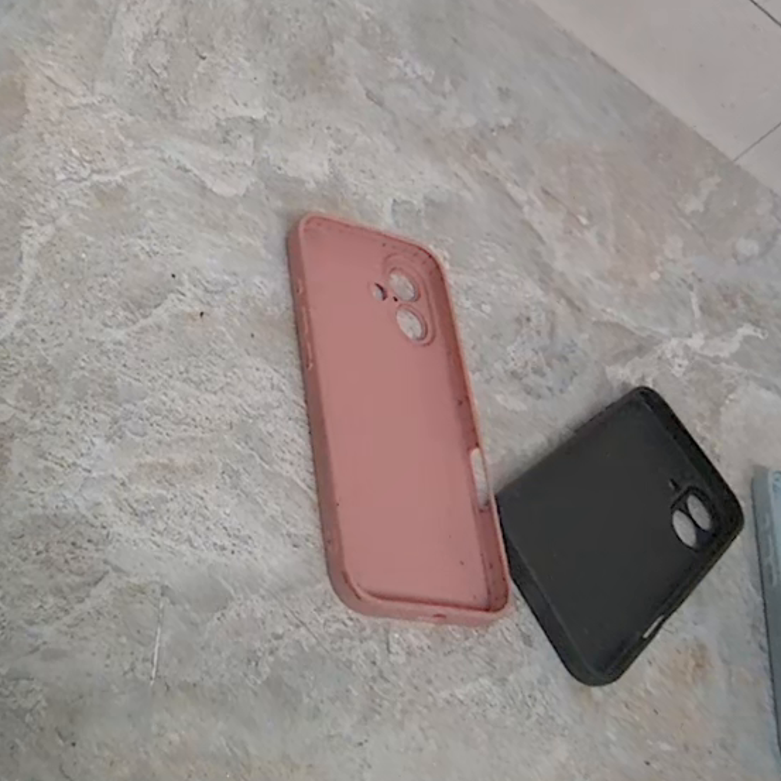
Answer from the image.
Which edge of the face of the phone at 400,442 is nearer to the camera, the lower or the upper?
The lower edge.
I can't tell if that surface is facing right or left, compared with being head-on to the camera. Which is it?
Right.
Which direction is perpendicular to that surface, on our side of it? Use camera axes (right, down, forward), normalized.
[0.61, -0.44, -0.66]
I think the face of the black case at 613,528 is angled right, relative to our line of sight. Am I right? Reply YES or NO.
YES
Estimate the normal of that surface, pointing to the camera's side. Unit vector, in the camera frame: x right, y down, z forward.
[0.61, -0.43, -0.66]
